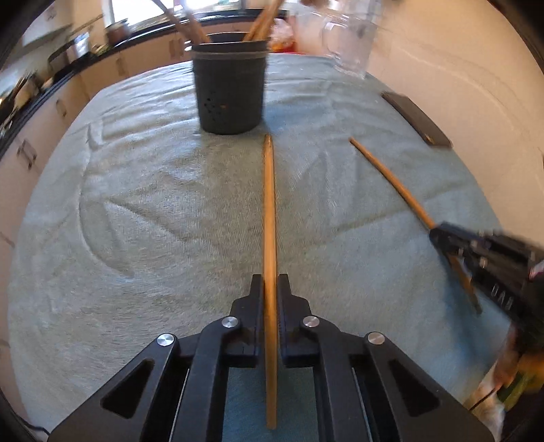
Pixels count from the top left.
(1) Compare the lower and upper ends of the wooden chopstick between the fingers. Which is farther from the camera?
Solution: upper
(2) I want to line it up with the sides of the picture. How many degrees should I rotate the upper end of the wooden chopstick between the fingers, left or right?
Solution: turn it 1° right
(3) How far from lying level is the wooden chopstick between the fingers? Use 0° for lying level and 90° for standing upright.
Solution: 2°
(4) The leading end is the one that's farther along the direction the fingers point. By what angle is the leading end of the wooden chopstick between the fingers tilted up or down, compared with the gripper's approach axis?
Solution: 44° up
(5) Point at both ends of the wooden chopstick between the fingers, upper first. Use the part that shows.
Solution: (x=268, y=134) and (x=272, y=429)
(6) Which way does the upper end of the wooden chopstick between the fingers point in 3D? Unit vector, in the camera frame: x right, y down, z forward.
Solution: [-0.02, -0.84, 0.54]
